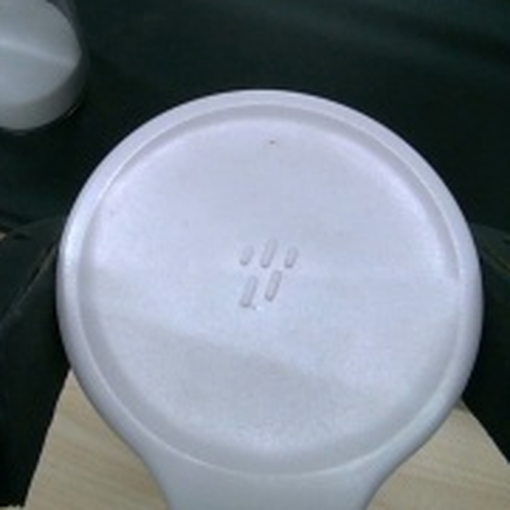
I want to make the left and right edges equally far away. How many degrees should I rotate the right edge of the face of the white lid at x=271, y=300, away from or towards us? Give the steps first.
Normal (right, down, forward): [0.04, -0.30, -0.95]
Result: Turn it 4 degrees towards us
